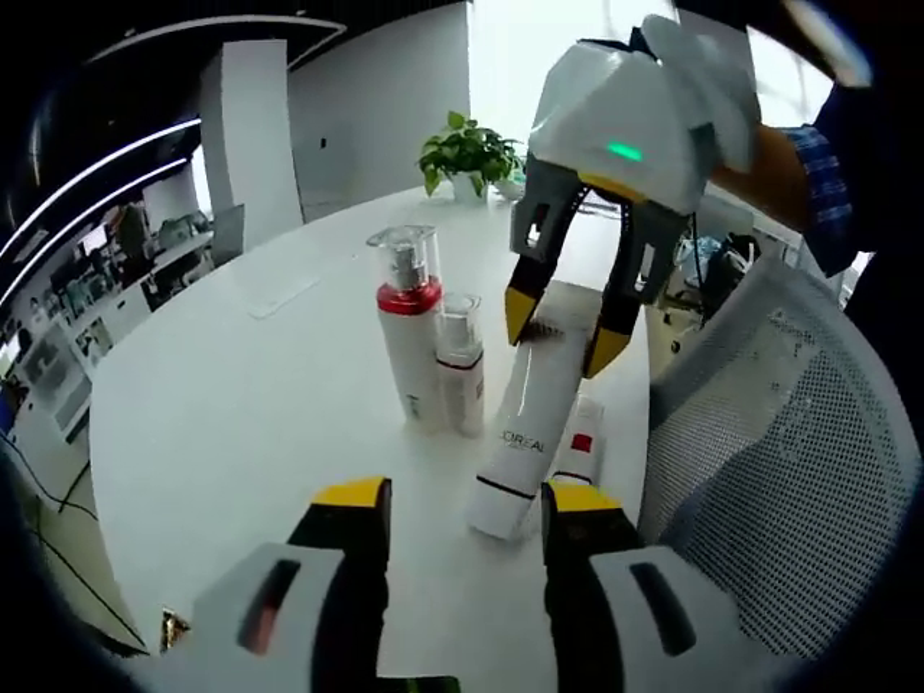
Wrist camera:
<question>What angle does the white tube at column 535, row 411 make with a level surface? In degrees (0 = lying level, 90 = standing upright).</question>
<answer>35°</answer>
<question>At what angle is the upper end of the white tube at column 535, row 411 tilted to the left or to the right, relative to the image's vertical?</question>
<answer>Right by 18°</answer>
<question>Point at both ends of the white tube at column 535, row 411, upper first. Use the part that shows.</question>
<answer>column 570, row 284 and column 490, row 534</answer>
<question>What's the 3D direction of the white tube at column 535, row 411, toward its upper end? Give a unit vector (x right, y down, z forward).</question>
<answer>[0.34, -0.91, 0.23]</answer>
